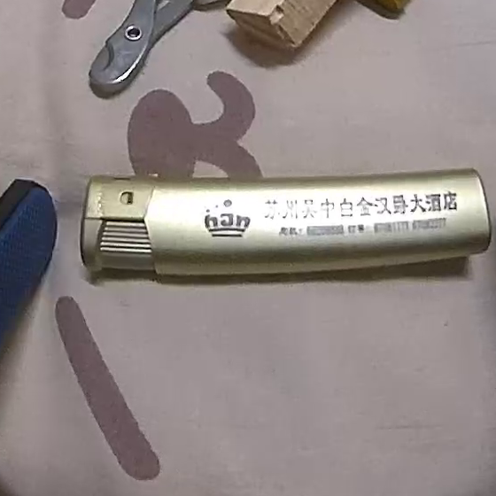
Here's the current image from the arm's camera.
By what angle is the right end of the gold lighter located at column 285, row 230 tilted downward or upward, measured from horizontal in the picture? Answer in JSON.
{"direction": "up", "degrees": 2}
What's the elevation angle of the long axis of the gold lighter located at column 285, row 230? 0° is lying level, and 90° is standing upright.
2 degrees
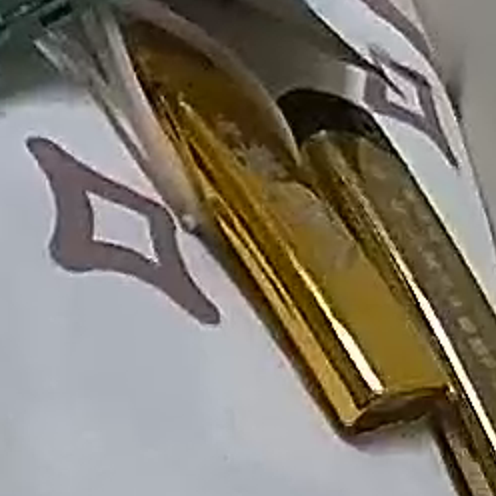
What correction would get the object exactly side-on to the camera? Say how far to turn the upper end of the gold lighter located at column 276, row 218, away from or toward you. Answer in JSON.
{"turn": "toward", "degrees": 32}
